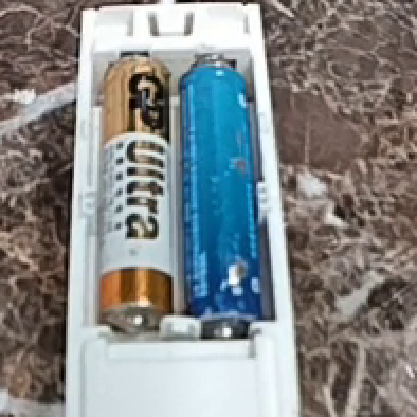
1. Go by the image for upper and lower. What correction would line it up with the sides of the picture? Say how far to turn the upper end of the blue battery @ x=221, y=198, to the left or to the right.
Turn it right by 1°
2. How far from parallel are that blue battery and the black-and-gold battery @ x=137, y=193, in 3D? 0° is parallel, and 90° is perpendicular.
2°
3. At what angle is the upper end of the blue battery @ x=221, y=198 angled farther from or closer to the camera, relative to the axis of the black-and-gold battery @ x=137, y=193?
Closer by 1°
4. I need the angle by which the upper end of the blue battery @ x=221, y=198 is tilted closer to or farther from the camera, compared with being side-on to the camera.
Farther by 32°
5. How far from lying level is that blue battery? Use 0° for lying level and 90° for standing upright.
0°
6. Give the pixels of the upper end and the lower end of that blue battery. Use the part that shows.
x=217, y=59 and x=223, y=337
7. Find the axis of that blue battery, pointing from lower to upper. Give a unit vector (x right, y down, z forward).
(-0.01, -0.87, 0.50)
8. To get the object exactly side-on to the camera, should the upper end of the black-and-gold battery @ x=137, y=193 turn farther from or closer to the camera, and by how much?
Turn it closer to the camera by 34°
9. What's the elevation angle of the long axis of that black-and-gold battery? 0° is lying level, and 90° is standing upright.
1°
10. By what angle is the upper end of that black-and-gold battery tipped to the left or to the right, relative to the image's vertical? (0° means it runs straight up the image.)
0°
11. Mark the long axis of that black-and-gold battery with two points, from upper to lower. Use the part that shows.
x=139, y=56 and x=137, y=331
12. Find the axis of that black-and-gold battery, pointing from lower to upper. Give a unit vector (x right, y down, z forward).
(-0.04, -0.85, 0.52)
